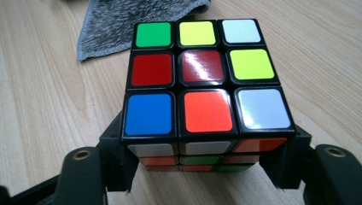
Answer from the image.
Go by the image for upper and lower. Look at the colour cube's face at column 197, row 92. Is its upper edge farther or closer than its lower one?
Farther.
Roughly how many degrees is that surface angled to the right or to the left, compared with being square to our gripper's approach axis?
3 degrees left.
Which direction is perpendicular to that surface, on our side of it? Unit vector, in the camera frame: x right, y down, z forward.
[-0.03, -0.46, -0.89]
